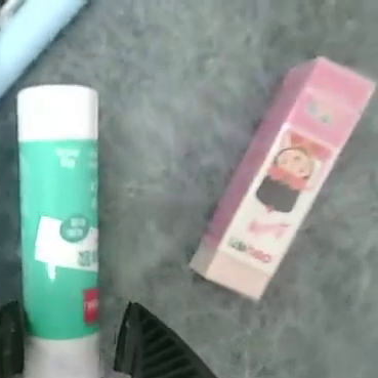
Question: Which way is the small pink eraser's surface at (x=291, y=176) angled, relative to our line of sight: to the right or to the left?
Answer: Right.

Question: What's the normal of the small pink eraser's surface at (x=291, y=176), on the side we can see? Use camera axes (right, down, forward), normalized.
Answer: [0.24, -0.01, -0.97]

